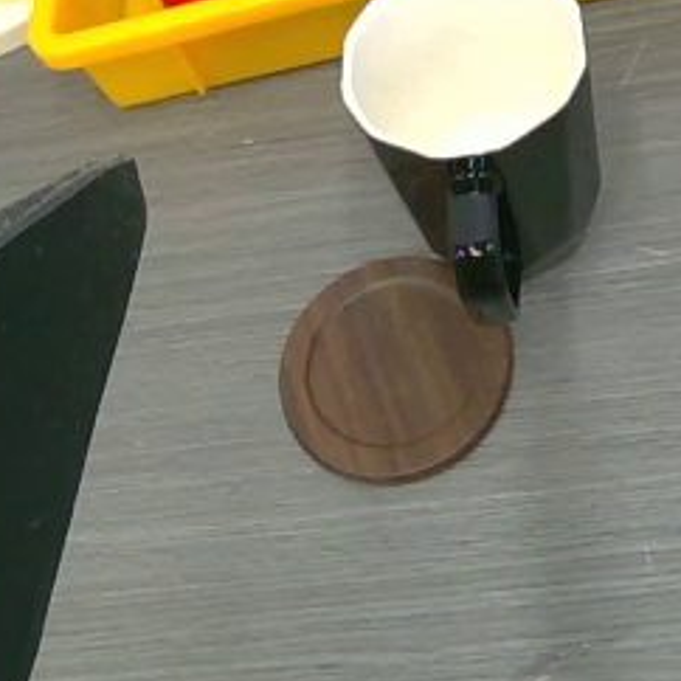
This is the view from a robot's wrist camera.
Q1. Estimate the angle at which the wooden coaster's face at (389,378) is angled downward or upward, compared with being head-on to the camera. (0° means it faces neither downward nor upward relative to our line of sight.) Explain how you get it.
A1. Normal (right, down, forward): x=-0.28, y=-0.42, z=-0.86
Result: 24° up

